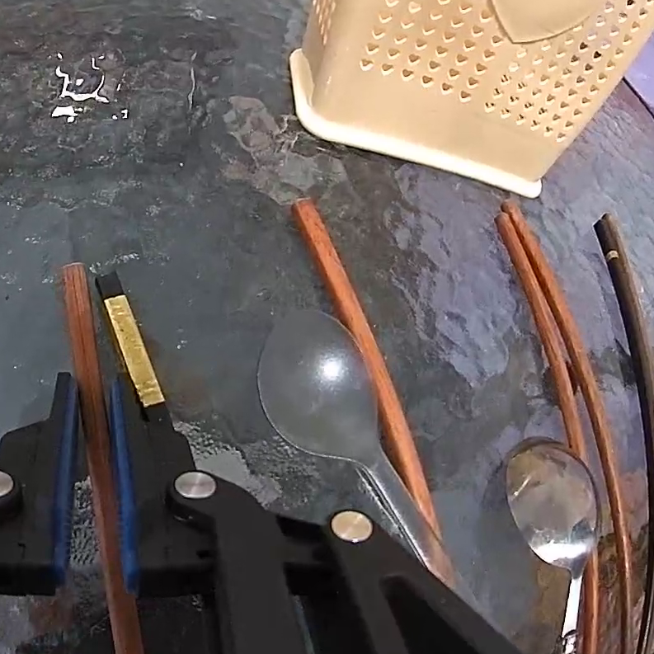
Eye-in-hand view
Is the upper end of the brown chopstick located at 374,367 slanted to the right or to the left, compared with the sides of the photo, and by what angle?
21 degrees left.
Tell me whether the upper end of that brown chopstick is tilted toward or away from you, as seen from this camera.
Away.
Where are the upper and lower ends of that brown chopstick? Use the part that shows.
298,200 and 431,540
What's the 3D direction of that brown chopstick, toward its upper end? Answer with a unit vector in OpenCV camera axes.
[-0.38, -0.88, 0.29]
